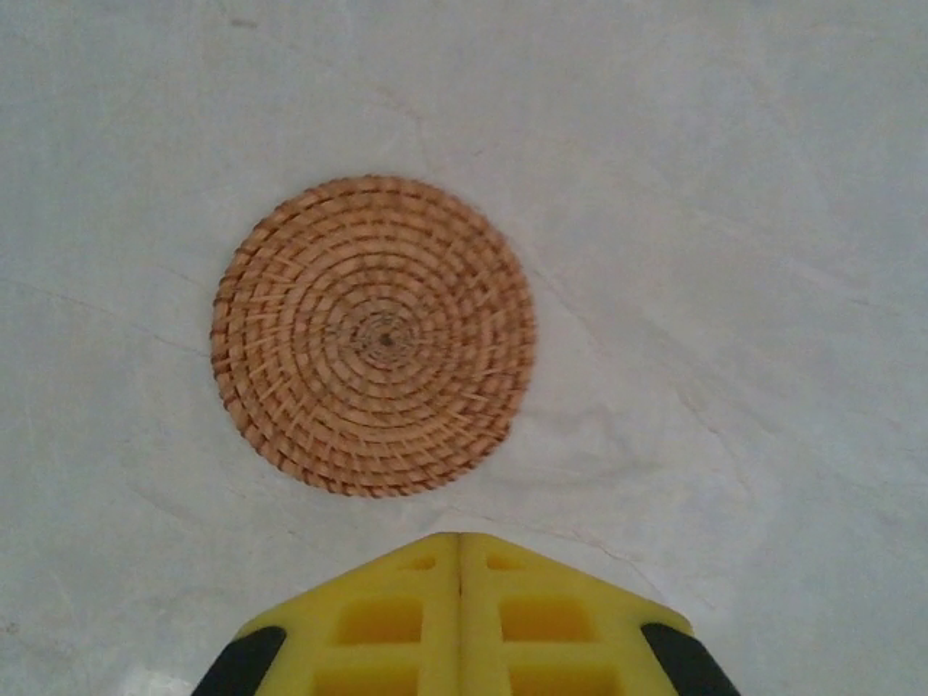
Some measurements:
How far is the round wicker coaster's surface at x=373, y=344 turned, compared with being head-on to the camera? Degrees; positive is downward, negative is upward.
0

